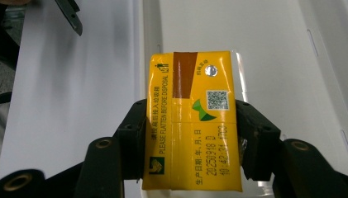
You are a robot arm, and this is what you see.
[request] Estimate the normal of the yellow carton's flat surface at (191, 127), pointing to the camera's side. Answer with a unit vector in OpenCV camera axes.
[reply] (0.00, -0.29, -0.96)
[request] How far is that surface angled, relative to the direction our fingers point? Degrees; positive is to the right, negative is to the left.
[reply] -1
